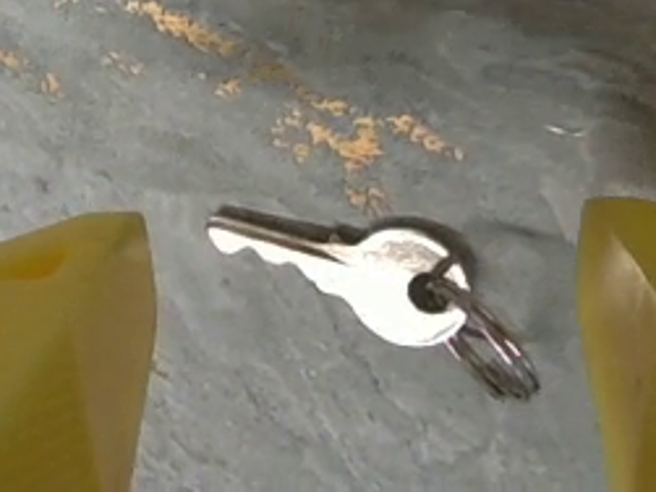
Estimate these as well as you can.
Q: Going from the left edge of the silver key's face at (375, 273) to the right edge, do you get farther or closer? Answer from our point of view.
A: closer
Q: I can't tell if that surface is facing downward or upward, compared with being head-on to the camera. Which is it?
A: down
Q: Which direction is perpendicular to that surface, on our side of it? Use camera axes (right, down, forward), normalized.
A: (-0.26, 0.62, -0.74)
